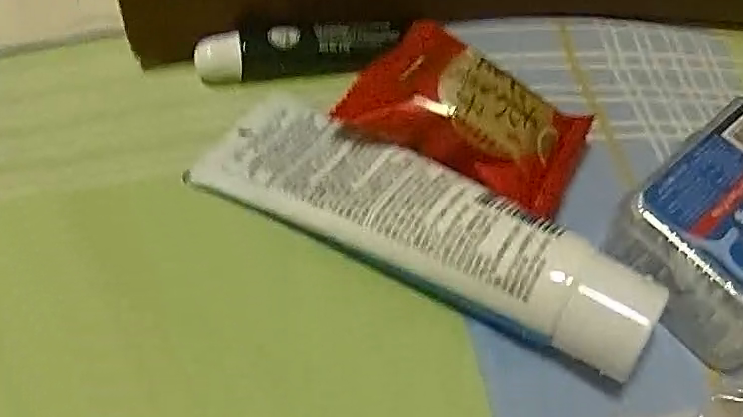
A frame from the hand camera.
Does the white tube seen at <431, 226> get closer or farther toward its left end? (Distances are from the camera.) farther
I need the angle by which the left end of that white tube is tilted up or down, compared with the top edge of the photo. up by 27 degrees
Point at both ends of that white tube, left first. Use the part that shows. <211, 122> and <645, 345>
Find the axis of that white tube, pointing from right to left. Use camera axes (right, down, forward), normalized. (-0.79, -0.40, 0.46)
